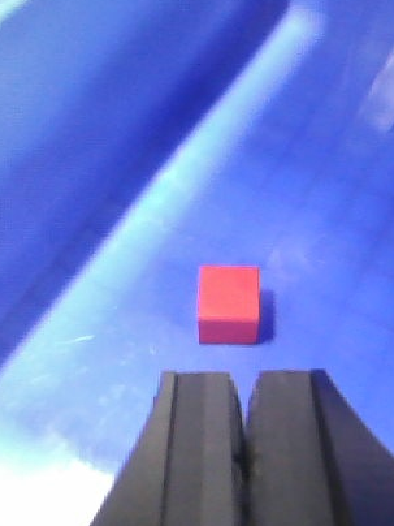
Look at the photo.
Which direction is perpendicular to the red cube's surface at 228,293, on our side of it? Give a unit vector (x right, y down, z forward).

[-0.04, -0.51, -0.86]

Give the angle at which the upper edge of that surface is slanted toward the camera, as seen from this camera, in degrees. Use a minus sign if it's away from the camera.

-28

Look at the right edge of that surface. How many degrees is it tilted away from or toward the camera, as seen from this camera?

0°.

